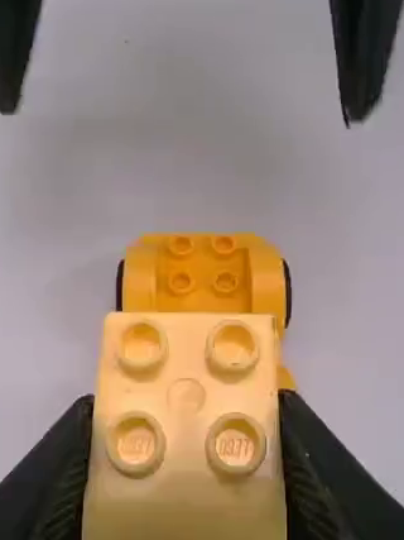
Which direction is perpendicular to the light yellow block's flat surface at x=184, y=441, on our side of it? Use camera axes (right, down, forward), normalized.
(0.01, -0.41, -0.91)
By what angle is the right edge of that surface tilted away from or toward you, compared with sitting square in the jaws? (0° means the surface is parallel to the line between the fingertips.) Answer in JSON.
{"direction": "toward", "degrees": 1}
